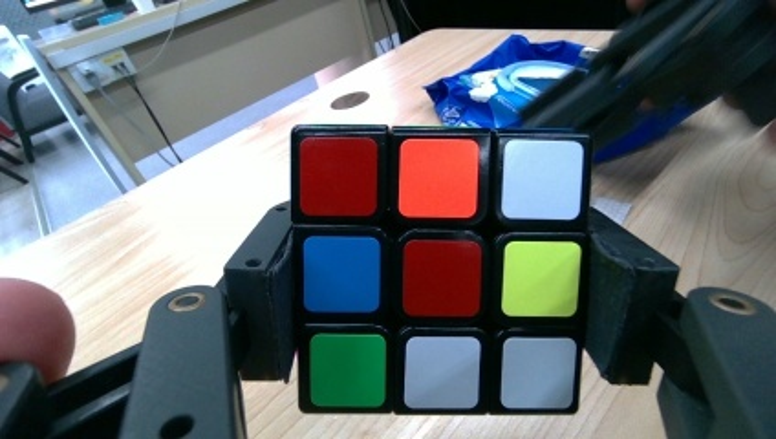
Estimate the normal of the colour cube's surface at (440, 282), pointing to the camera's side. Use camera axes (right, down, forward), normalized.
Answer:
[-0.02, 0.06, -1.00]
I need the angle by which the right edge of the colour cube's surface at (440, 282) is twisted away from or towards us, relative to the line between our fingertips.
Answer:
1 degree towards us.
